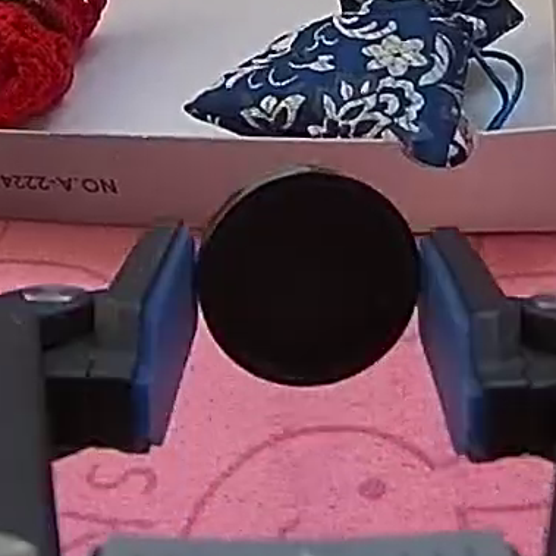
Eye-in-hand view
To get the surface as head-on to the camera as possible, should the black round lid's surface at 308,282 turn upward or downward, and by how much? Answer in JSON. {"turn": "down", "degrees": 2}
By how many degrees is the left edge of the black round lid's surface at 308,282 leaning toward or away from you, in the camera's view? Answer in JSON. {"direction": "away", "degrees": 3}
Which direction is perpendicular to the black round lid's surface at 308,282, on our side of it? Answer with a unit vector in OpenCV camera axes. (-0.08, -0.03, -1.00)
